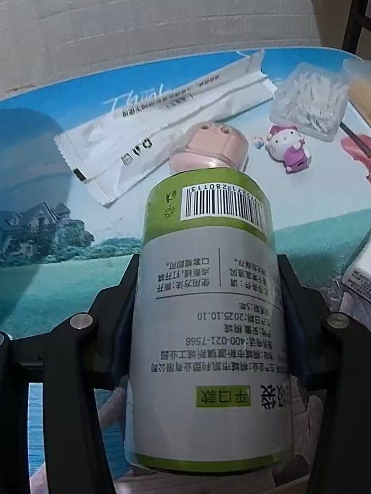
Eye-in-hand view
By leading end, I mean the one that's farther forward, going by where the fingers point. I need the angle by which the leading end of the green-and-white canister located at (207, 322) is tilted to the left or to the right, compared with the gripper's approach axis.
0°

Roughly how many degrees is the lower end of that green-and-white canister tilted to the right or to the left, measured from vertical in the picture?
0°

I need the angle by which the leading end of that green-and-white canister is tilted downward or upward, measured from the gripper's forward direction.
upward by 35°

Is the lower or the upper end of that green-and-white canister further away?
the upper end

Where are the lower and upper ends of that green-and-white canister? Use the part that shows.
(208, 473) and (206, 167)

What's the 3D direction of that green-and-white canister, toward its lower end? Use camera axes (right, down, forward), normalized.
x=-0.04, y=0.88, z=-0.47

